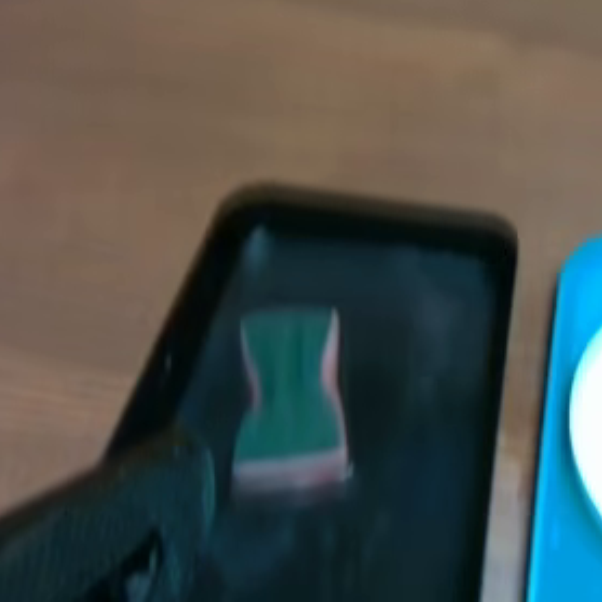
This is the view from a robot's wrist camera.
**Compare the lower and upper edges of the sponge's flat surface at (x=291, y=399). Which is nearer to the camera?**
the lower edge

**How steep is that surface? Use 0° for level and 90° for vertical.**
2°

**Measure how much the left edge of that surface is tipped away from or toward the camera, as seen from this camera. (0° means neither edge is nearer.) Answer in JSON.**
{"direction": "away", "degrees": 10}

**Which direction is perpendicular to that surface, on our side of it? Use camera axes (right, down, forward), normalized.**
(-0.14, -0.52, -0.84)

